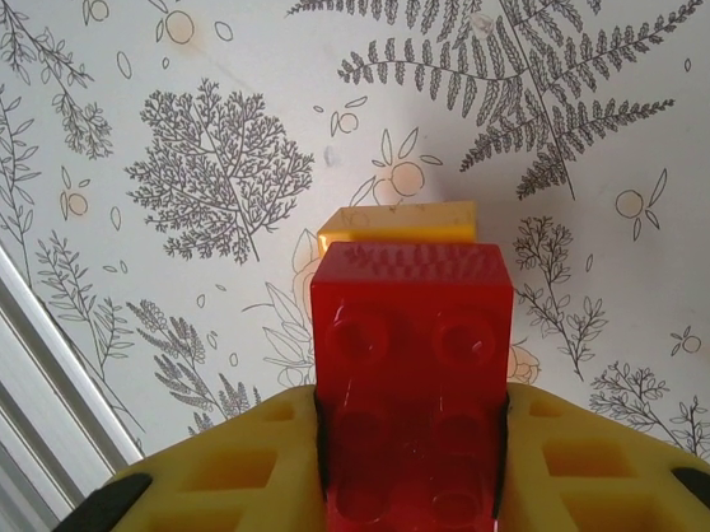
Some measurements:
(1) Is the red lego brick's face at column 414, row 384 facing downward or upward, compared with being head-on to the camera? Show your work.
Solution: Normal (right, down, forward): (-0.17, 0.24, -0.96)
Result: down
